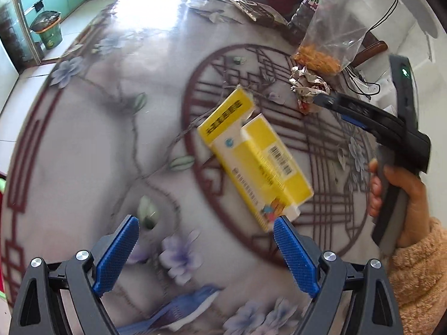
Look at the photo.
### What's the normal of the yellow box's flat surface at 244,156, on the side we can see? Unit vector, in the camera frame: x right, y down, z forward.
[-0.51, 0.24, -0.83]

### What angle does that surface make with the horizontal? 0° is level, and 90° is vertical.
60°.

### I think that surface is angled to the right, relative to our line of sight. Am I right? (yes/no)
No.

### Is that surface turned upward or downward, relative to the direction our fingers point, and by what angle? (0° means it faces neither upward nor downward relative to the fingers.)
3° down.

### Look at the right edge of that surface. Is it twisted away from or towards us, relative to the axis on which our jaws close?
Towards.

